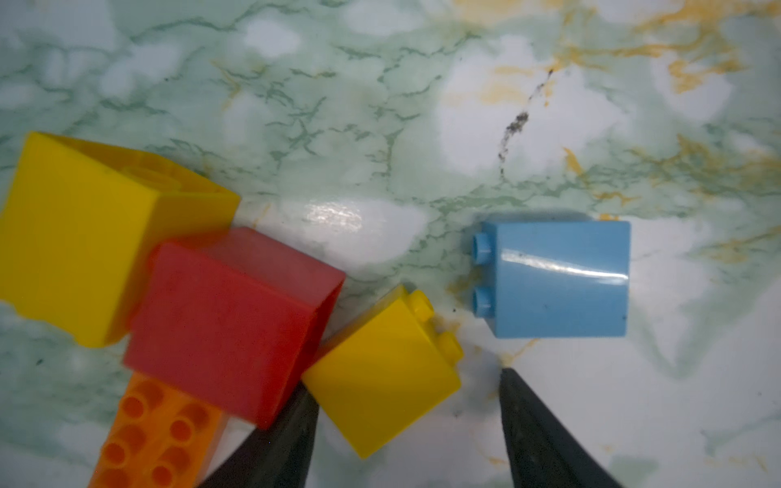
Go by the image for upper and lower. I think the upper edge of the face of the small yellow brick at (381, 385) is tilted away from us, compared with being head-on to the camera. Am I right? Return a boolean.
false
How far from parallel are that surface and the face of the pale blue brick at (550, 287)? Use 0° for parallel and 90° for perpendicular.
0 deg
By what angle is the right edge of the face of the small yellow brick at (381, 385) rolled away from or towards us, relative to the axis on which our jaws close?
2 deg towards us
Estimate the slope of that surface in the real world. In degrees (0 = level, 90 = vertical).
2 deg
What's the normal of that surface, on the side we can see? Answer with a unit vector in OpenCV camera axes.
x=-0.08, y=0.15, z=-0.99
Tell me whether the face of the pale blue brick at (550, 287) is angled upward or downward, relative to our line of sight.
downward
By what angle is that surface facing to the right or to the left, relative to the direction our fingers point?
2 deg to the left
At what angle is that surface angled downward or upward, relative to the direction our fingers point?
21 deg upward
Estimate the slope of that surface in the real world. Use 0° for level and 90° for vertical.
2 deg
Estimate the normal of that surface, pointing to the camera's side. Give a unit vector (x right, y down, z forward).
x=-0.08, y=0.15, z=-0.99
